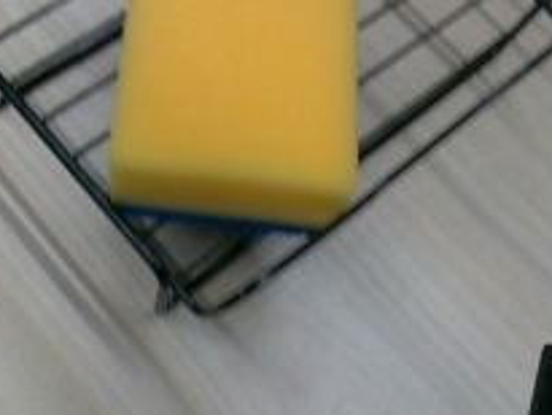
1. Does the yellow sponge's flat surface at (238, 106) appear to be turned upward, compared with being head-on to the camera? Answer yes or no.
Yes.
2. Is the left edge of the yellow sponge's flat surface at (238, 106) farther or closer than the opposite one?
Closer.
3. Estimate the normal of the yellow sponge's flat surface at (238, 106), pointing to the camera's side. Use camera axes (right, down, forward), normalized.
[0.23, -0.40, -0.89]
